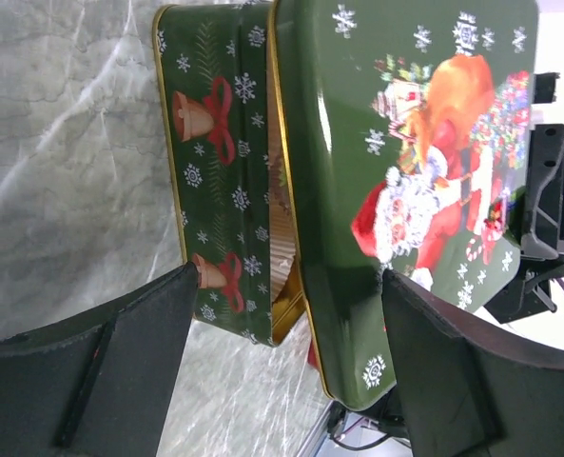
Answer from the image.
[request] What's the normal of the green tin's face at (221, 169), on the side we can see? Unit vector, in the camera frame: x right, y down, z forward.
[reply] [-0.48, 0.36, -0.80]
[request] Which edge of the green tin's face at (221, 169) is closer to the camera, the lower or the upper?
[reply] The upper edge
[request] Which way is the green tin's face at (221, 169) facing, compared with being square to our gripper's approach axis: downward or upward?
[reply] Upward
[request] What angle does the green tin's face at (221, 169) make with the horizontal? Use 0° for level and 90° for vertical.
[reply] 90 degrees
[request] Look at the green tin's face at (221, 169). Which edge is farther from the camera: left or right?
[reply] The left edge
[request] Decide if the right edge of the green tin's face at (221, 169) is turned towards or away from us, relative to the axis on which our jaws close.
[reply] Towards us
